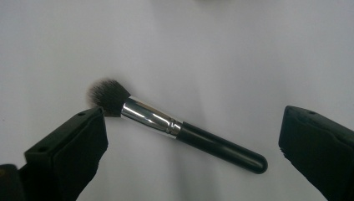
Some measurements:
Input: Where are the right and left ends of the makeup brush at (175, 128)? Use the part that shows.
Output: (266, 168) and (88, 89)
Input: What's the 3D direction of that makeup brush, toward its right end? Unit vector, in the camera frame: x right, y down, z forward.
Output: [0.92, 0.40, -0.02]
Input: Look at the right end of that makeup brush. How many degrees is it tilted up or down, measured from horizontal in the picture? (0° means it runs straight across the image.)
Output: 24° down
